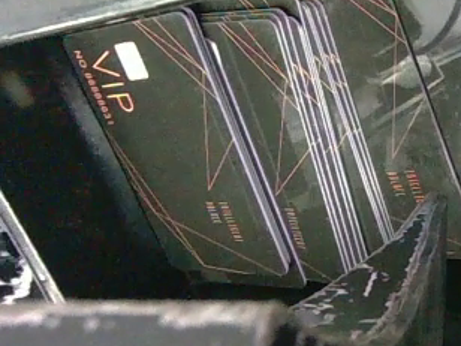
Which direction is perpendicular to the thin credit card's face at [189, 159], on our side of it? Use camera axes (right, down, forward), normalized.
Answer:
(-0.53, 0.47, -0.71)
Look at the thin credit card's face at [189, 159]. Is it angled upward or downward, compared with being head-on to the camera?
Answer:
down
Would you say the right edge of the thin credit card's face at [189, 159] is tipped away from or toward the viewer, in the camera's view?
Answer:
toward
